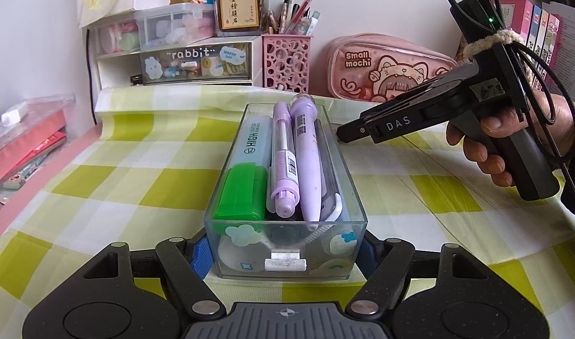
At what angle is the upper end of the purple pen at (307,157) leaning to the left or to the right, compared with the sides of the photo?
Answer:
5 degrees to the left
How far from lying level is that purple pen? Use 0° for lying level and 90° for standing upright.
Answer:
7 degrees
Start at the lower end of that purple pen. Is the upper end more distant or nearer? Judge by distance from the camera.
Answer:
More distant
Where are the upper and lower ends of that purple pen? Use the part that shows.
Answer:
(301,93) and (313,221)
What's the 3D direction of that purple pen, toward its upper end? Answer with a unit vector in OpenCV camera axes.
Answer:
(0.00, -0.63, 0.78)
